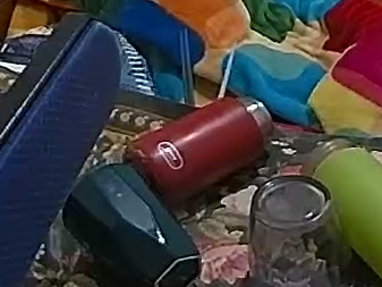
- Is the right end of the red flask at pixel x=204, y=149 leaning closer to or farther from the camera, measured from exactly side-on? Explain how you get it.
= Ends: right x=270, y=114; left x=138, y=183
Axis, left to right (right, down, forward): [0.78, -0.42, 0.46]
Result: farther
